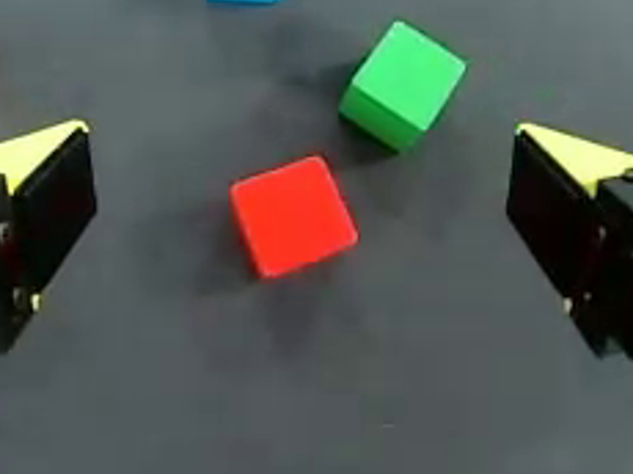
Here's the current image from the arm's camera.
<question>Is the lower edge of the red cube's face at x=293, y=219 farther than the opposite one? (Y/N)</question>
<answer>N</answer>
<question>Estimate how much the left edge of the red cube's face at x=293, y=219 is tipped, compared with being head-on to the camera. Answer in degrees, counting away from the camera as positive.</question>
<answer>-5</answer>
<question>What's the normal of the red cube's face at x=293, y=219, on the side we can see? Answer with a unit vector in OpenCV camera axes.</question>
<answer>x=0.12, y=-0.12, z=-0.99</answer>
